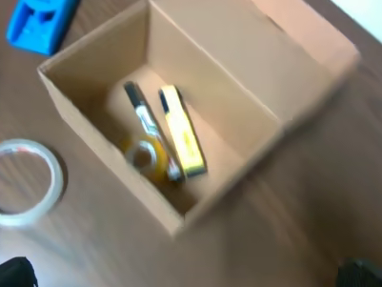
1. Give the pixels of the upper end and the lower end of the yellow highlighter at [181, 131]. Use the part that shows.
[166, 85] and [196, 175]
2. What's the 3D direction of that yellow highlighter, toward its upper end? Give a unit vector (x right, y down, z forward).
x=-0.31, y=-0.89, z=0.32
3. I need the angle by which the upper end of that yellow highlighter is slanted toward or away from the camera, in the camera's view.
away by 22 degrees
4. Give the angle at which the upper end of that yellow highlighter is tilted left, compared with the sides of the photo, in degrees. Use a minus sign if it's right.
19
